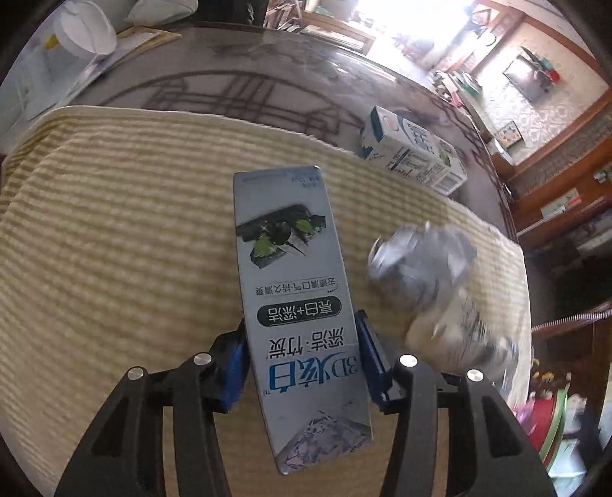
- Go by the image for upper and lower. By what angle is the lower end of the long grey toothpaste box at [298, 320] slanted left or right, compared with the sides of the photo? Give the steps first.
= Ends: lower [325, 469]; upper [276, 166]
Result: right by 9°
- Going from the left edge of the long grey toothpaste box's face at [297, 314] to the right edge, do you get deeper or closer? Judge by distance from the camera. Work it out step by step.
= Normal (right, down, forward): x=0.19, y=-0.31, z=-0.93
Result: deeper
